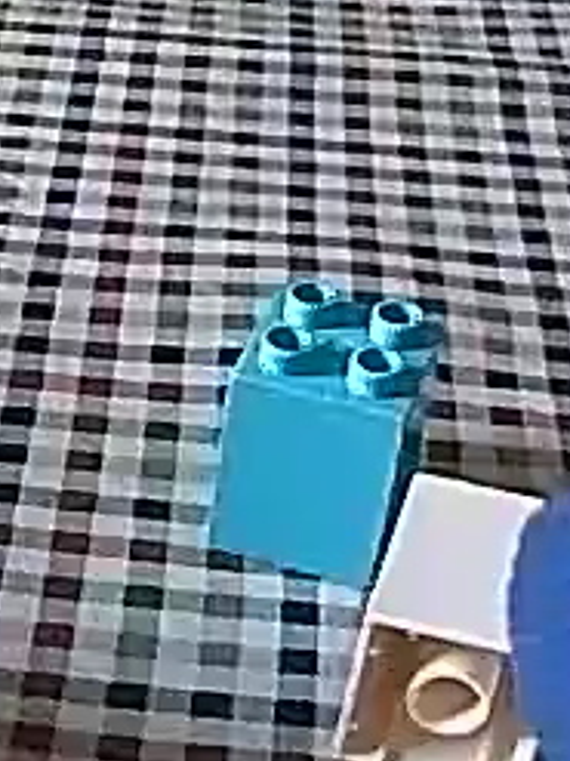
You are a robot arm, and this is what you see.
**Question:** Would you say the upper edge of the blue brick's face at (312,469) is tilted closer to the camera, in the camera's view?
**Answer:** Yep

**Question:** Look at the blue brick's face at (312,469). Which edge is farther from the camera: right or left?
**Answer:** Left

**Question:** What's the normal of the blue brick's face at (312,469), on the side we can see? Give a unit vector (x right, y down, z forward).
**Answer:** (-0.27, 0.49, -0.83)

